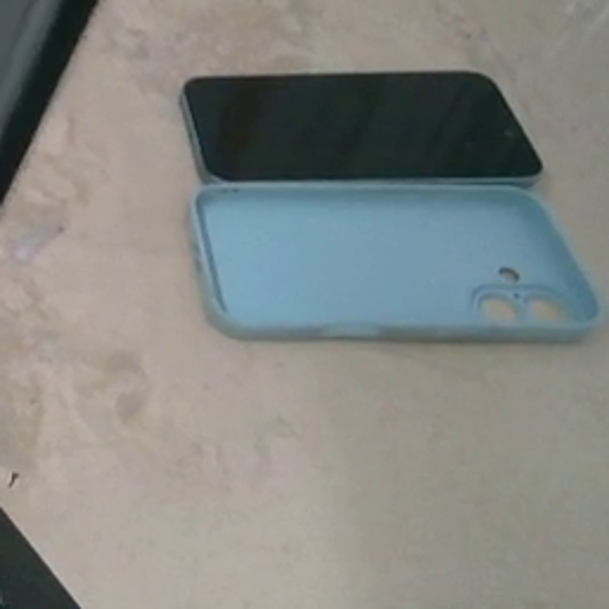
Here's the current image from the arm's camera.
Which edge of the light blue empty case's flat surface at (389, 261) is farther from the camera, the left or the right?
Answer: right
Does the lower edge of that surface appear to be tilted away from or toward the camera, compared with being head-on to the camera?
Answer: toward
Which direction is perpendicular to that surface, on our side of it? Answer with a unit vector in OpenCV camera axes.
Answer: (0.32, -0.54, -0.78)
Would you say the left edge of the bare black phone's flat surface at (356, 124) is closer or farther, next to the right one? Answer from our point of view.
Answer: closer
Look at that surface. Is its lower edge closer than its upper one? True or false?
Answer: true
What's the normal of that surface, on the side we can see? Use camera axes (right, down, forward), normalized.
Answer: (0.31, -0.55, -0.78)
